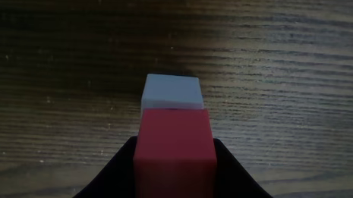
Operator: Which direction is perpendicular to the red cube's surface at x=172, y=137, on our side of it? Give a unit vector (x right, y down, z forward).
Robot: (0.04, -0.83, -0.56)
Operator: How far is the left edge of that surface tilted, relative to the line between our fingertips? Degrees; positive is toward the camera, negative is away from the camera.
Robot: 3
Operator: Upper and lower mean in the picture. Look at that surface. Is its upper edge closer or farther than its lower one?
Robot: farther
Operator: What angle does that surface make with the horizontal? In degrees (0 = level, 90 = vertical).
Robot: 84 degrees
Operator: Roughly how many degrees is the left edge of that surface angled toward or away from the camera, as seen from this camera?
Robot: toward the camera by 3 degrees
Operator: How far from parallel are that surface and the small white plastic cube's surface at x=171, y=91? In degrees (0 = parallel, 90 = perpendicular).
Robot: 2 degrees
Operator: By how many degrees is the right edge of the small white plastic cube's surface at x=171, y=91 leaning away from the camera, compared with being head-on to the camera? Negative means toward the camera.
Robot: 7
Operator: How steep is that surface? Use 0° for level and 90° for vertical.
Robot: 85 degrees
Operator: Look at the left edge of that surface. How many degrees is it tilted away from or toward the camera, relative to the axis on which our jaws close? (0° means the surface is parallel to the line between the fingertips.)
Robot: toward the camera by 5 degrees
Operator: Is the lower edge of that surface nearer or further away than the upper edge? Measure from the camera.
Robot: nearer
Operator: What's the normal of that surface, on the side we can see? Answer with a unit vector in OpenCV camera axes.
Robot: (0.08, -0.84, -0.54)
